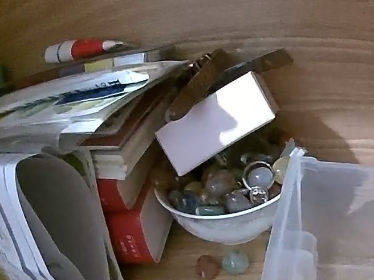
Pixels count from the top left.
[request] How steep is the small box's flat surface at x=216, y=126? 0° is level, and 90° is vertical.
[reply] 74°.
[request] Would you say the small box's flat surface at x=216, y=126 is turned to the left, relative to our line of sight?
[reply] Yes.
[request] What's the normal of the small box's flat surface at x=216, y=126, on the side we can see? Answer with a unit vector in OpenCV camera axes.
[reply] [-0.23, 0.21, -0.95]
